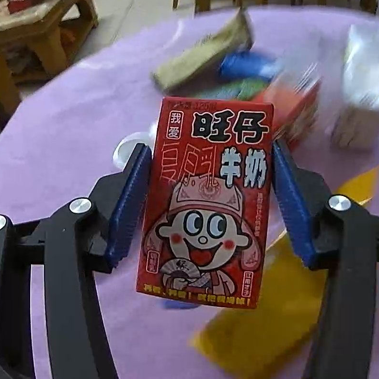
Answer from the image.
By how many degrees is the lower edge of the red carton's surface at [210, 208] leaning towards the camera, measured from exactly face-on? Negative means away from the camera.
3
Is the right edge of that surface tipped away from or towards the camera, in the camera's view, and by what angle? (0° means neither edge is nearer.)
Towards the camera by 6 degrees.
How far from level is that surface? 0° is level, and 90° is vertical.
23 degrees.
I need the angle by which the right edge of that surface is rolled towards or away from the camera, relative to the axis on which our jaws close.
Towards the camera by 7 degrees.
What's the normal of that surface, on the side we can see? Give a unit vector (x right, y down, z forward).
x=-0.17, y=-0.12, z=-0.98
